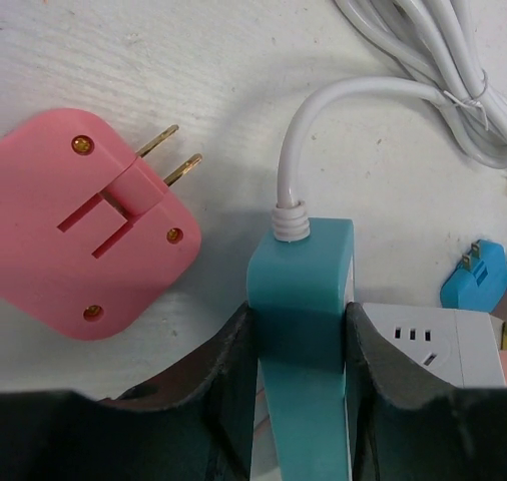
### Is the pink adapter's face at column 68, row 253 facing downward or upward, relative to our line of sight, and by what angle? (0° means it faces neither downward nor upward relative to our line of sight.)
Downward by 16°

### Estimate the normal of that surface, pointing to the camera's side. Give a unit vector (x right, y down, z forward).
x=0.45, y=0.24, z=-0.86

